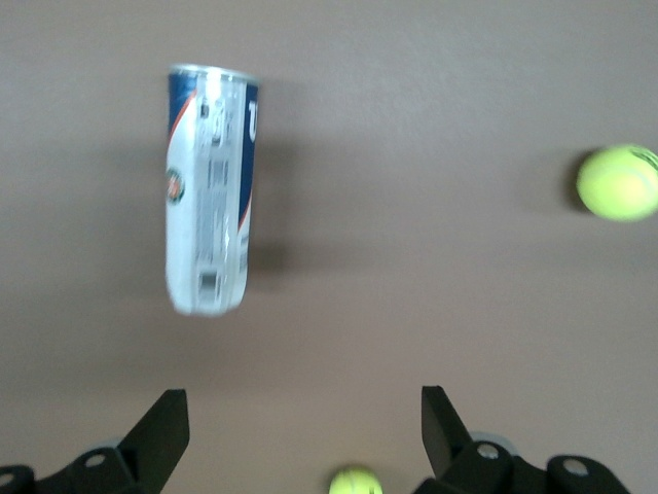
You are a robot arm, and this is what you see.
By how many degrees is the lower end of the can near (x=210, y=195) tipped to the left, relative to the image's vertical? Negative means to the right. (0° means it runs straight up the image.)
3
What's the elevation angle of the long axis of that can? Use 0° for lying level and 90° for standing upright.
1°
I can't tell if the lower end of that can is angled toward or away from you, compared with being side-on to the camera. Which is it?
away
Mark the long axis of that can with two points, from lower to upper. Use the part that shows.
(x=203, y=315) and (x=218, y=67)
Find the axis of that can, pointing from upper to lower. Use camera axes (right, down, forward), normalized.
[-0.14, 0.95, 0.29]
